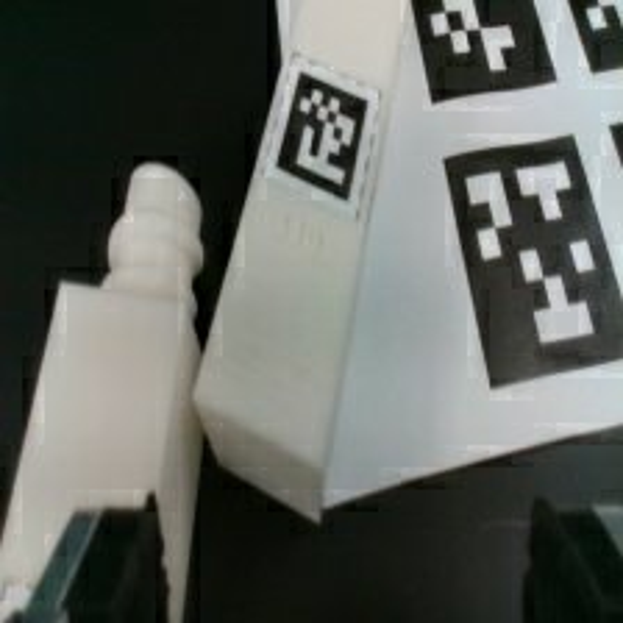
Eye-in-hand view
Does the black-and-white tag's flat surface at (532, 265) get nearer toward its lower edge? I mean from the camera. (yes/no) yes
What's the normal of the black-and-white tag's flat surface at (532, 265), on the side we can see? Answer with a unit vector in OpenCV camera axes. x=0.00, y=-0.46, z=-0.89
